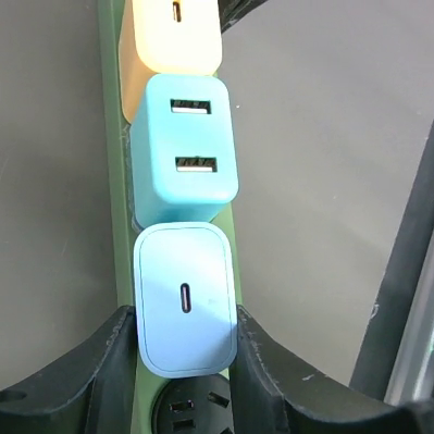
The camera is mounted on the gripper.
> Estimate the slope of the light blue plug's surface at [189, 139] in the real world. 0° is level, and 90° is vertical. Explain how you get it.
Normal (right, down, forward): [0.36, -0.24, -0.90]
Up: [0.39, -0.25, -0.89]
Result: 2°.
